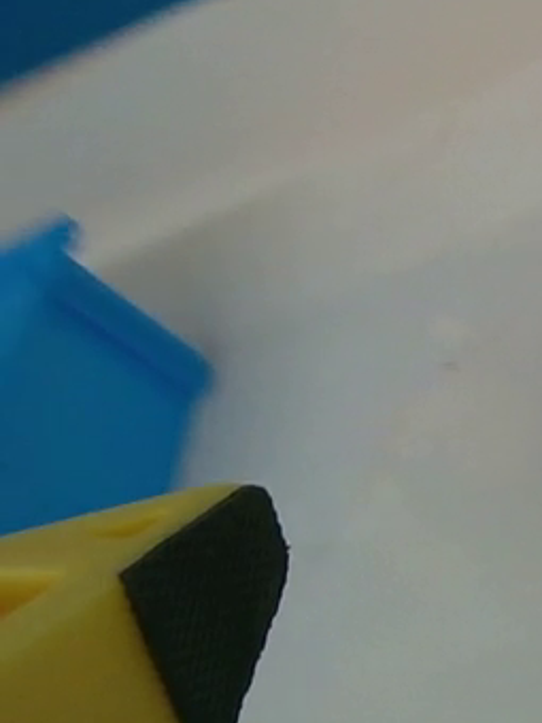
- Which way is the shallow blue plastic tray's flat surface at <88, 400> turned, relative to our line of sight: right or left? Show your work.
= Normal (right, down, forward): x=0.80, y=-0.30, z=-0.52
Result: right
